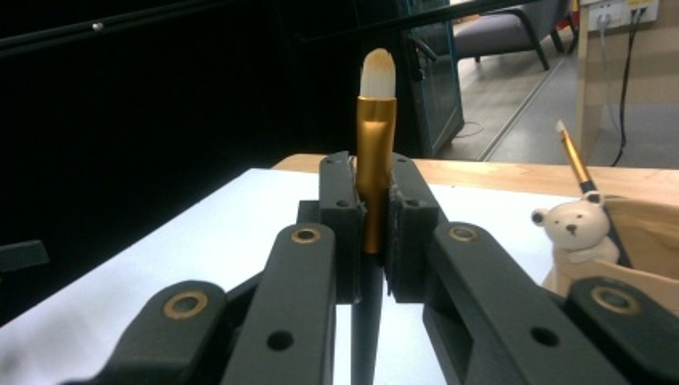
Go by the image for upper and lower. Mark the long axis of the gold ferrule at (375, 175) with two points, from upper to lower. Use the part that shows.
(376, 96) and (375, 252)
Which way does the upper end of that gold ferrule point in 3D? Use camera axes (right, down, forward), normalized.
[-0.01, -0.99, -0.13]
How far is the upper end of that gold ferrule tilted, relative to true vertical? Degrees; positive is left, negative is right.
-16
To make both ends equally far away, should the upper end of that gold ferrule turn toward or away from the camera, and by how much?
Turn it 5 deg away from the camera
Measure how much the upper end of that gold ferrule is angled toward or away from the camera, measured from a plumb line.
21 deg away
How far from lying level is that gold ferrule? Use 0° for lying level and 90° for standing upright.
65 deg
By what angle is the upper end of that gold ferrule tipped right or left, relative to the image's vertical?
0 deg
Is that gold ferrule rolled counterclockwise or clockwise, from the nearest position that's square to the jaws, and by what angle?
1 deg counterclockwise
